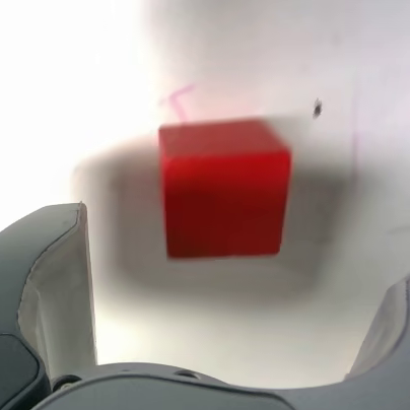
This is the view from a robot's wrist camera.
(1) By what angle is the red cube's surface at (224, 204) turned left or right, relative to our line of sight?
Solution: 13° right
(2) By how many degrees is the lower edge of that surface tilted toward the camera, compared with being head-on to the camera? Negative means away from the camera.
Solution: -26
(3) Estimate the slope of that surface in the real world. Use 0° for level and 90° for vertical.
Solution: 2°
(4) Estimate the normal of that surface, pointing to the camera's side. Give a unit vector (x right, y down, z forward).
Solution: [0.17, 0.44, -0.88]
